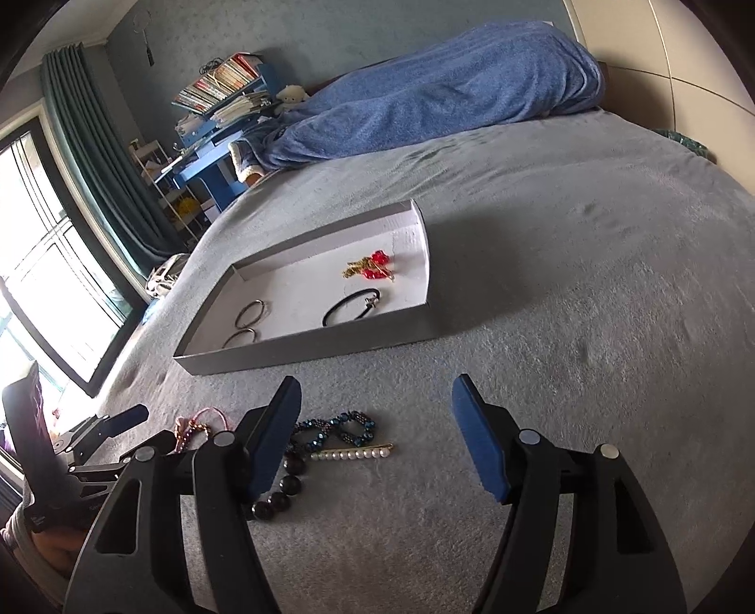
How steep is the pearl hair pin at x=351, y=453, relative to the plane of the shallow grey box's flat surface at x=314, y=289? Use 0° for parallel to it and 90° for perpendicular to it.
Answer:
0 degrees
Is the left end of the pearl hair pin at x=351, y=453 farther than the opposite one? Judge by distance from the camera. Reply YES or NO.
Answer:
YES
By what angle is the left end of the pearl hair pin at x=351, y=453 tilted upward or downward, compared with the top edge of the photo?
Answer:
down by 3 degrees
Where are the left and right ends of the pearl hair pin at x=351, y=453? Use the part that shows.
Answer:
x=309, y=455 and x=394, y=450
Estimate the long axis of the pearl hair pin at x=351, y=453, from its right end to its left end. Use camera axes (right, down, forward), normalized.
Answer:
x=-0.94, y=0.24, z=0.25
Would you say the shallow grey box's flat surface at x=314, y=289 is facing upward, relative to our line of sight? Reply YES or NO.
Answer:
YES
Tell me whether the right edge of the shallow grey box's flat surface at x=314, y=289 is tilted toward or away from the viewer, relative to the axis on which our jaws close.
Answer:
toward
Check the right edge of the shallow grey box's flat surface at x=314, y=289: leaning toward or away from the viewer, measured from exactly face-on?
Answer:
toward
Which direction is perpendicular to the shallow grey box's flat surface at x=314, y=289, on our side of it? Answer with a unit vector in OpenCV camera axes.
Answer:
x=-0.34, y=-0.68, z=-0.64
